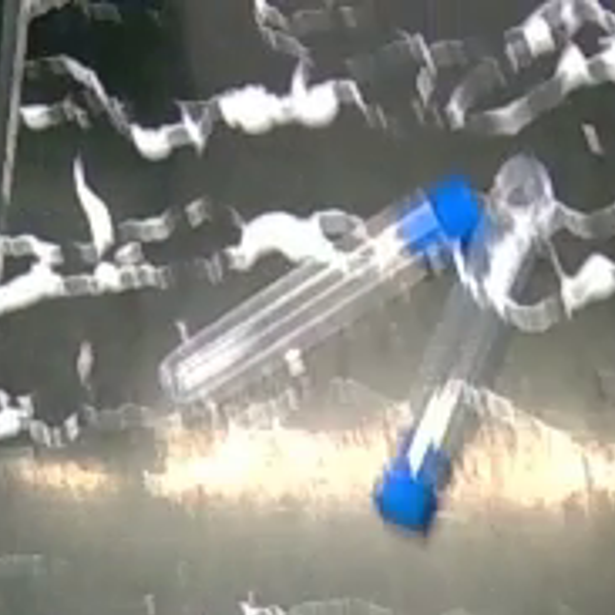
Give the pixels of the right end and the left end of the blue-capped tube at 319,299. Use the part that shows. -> 479,201 and 167,394
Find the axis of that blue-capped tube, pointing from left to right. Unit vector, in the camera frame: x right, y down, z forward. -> x=0.86, y=-0.50, z=-0.01
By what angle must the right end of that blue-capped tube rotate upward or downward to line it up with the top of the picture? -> Turn it 32 deg down
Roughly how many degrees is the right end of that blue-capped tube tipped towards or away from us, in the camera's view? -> 0 deg
